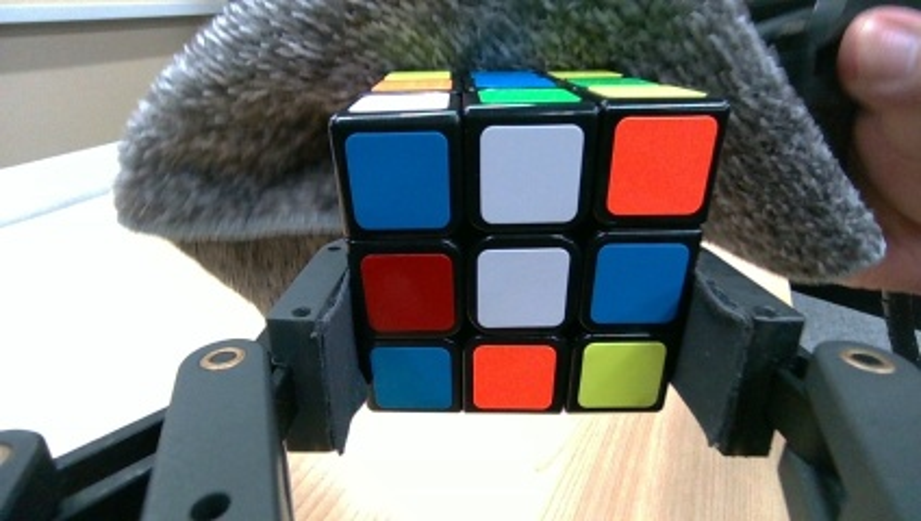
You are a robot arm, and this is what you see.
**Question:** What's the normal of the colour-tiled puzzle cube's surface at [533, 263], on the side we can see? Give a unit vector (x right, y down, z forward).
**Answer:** x=-0.01, y=0.42, z=-0.91

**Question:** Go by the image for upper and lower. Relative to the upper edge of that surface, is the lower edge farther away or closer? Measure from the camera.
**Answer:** Farther away

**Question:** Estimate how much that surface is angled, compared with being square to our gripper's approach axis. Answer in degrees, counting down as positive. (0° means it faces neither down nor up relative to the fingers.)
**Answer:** 7

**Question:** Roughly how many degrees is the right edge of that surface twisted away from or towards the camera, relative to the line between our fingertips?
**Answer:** 0°

